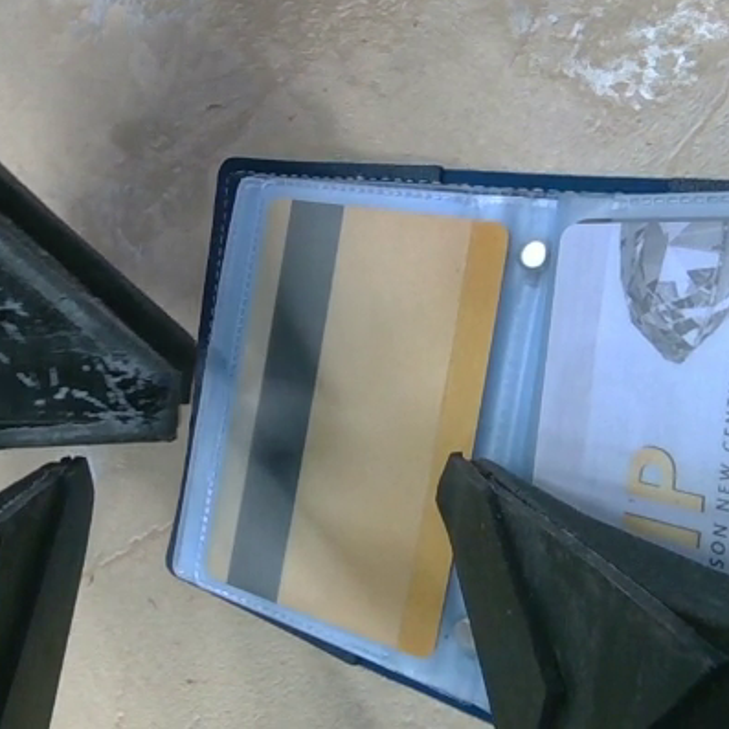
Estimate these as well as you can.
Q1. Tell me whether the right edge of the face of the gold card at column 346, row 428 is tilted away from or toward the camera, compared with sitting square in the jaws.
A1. Toward the camera.

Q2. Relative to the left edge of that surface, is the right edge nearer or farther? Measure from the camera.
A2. Nearer.

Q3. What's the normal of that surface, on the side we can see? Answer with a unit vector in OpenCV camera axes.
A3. x=-0.42, y=-0.02, z=-0.91

